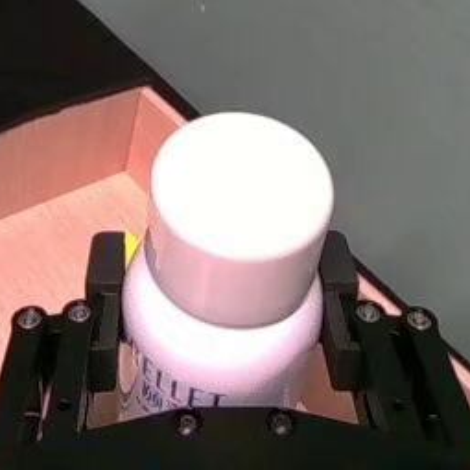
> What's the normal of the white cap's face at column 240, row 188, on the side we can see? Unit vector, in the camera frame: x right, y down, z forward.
(0.08, -0.61, -0.79)
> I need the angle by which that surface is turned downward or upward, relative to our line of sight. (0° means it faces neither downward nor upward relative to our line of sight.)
41° upward
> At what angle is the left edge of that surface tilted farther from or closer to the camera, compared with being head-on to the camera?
7° closer to the camera
